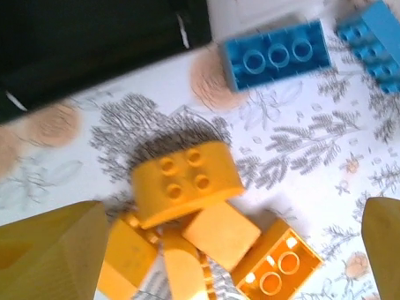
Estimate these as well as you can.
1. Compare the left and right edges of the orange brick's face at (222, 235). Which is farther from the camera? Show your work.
Normal (right, down, forward): [0.12, 0.14, -0.98]
Result: the right edge
